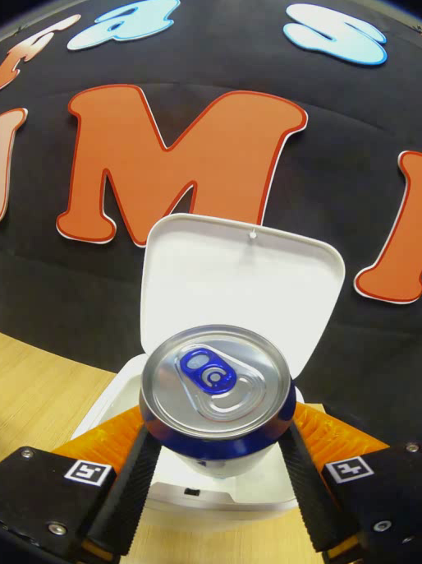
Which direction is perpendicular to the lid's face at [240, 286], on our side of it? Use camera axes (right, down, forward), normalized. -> [-0.14, 0.35, -0.93]
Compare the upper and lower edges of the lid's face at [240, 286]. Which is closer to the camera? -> upper
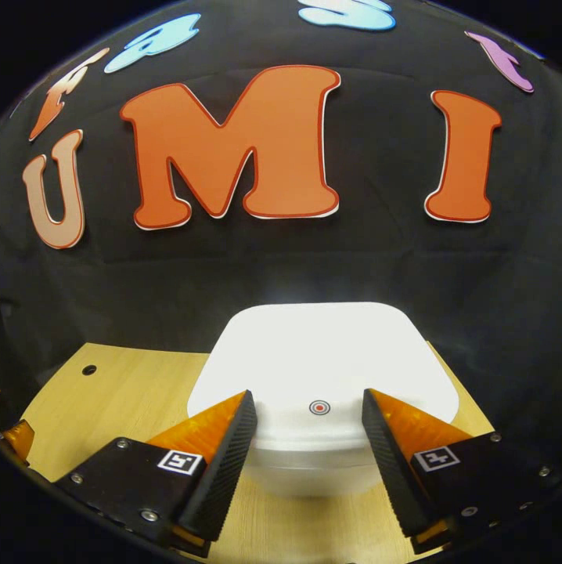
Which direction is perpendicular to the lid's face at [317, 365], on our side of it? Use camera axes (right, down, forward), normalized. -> [-0.05, -0.93, -0.37]
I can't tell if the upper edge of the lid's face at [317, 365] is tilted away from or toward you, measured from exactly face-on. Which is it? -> away
